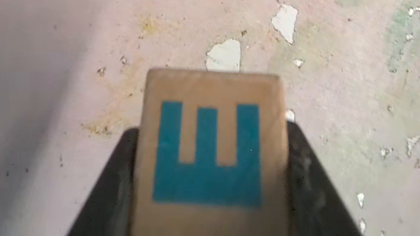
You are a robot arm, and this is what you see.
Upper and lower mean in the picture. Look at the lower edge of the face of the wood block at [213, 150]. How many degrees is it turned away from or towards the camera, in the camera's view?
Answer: 5° towards.
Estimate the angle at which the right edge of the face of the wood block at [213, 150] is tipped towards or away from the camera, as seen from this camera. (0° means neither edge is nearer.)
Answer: 2° away.
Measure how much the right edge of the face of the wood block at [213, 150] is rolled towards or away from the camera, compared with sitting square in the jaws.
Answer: 2° away.
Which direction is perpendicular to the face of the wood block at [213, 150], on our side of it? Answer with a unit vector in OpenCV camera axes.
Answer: x=0.03, y=-0.14, z=-0.99
